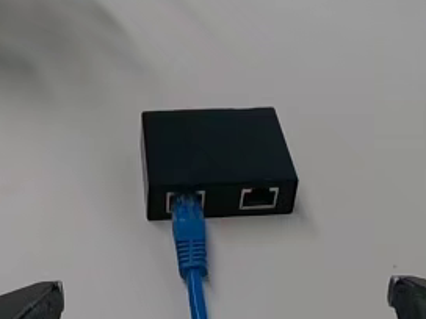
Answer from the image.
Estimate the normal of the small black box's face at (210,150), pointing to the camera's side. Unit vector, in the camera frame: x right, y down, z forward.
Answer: (0.07, -0.75, -0.66)
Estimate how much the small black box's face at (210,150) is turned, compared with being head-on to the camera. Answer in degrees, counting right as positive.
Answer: 6
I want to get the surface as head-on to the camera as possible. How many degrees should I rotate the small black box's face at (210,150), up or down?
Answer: Turn it 49 deg down
